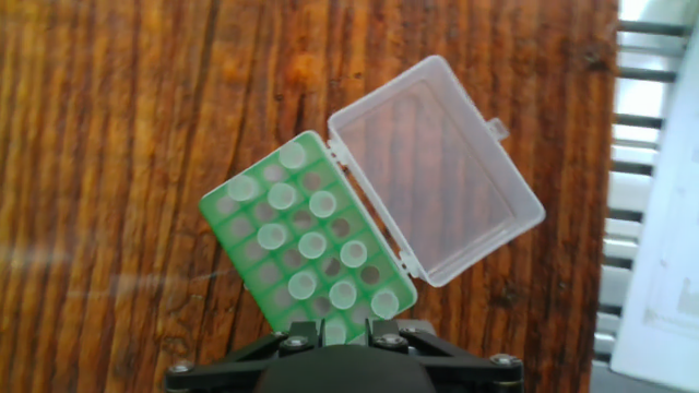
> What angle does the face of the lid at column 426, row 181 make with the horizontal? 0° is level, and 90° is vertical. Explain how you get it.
Normal (right, down, forward): x=-0.07, y=-0.01, z=-1.00
Up: x=-0.08, y=-0.01, z=-1.00
Result: 0°
